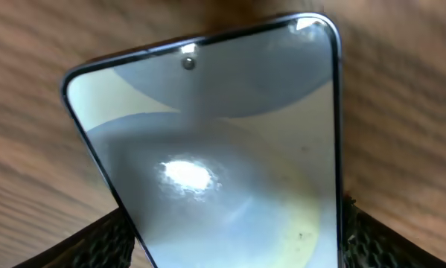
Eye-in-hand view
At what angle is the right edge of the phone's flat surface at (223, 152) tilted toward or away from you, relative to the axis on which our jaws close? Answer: 1 degree toward
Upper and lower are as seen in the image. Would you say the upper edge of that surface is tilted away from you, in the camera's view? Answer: No
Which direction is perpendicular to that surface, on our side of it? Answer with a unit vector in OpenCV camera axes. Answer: (-0.05, 0.40, -0.91)
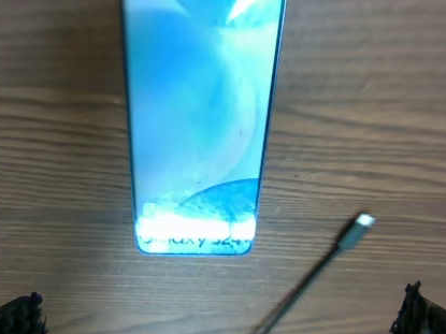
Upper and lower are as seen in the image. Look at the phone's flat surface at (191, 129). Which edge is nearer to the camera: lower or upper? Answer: Upper
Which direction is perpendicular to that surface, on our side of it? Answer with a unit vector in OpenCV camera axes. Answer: (0.08, 0.42, -0.90)
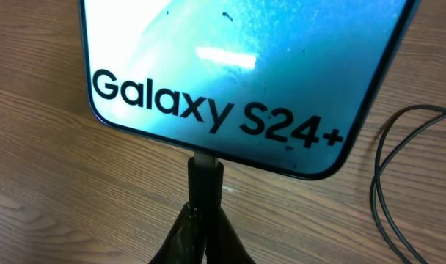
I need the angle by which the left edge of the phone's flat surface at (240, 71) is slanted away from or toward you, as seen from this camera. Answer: 6 degrees away
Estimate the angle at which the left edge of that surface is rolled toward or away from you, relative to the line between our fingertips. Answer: 12 degrees away
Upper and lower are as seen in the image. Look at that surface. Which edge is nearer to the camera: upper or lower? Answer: Upper
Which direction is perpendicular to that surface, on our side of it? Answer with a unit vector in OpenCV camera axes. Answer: (-0.16, 0.40, -0.90)
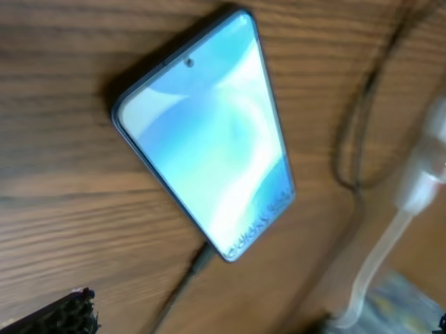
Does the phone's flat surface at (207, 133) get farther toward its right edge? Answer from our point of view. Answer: Yes
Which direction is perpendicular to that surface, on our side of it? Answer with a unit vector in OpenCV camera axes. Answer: (0.61, 0.49, -0.62)
